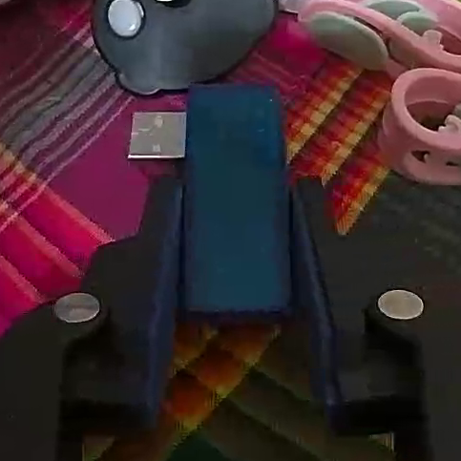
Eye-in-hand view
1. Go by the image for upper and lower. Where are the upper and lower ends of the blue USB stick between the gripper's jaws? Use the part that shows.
(233, 85) and (239, 320)
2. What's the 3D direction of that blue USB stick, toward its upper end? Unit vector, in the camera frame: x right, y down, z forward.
(-0.02, -0.92, 0.39)
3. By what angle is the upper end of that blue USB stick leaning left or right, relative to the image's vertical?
Left by 1°.
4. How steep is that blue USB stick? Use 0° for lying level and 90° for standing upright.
2°.
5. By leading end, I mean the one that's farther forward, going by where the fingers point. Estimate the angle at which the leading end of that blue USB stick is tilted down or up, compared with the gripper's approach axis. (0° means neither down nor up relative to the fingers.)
Up by 35°.
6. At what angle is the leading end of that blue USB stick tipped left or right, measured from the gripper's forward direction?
Left by 1°.
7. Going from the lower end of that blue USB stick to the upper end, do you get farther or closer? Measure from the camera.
Farther.
